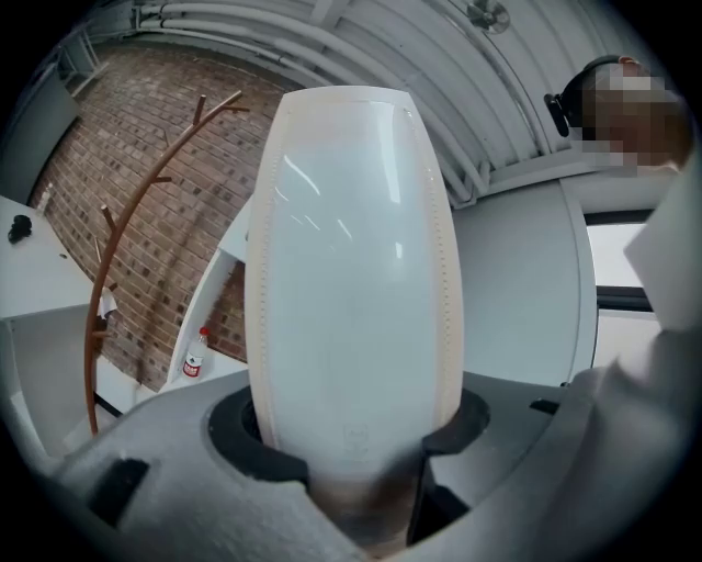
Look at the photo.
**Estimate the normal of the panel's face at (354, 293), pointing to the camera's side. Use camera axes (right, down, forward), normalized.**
[0.02, -0.10, -0.99]

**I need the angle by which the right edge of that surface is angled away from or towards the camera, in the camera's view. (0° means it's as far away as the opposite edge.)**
3 degrees away from the camera

